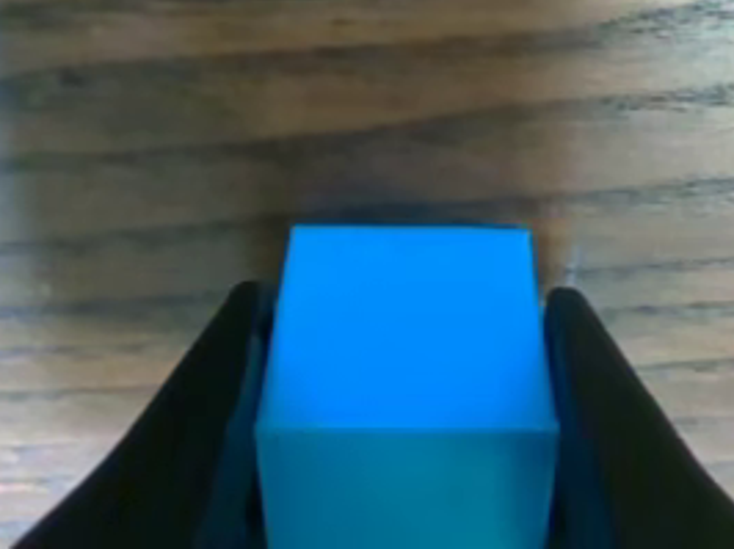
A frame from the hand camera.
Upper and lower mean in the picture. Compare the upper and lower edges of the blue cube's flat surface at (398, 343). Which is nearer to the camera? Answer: The lower edge.
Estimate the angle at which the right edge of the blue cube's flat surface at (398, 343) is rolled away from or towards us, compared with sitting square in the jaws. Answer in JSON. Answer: {"direction": "towards", "degrees": 1}
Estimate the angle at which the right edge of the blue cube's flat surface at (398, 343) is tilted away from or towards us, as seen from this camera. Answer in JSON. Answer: {"direction": "none", "degrees": 0}
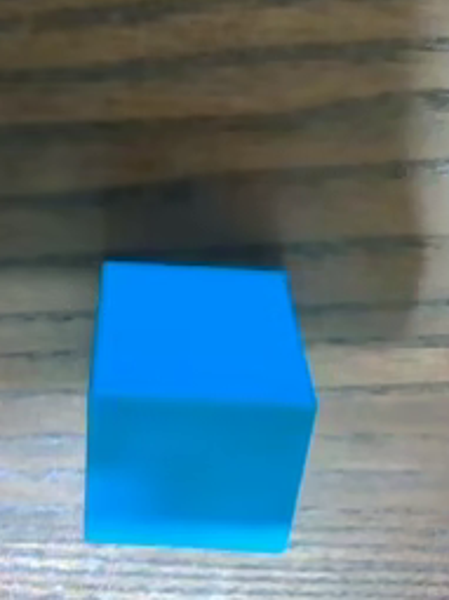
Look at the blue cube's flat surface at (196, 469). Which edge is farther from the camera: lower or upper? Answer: The lower edge.
